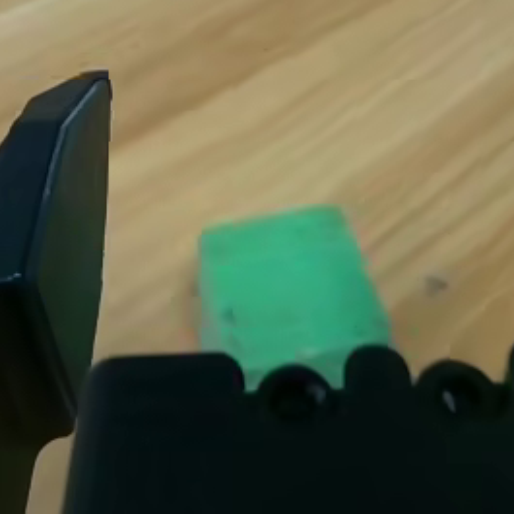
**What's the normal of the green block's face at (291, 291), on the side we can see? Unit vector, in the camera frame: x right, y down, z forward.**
(0.02, -0.51, -0.86)

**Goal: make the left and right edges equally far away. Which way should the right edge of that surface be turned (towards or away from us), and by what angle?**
Turn it 4° towards us.

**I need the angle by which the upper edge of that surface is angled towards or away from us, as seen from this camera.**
29° away from us.

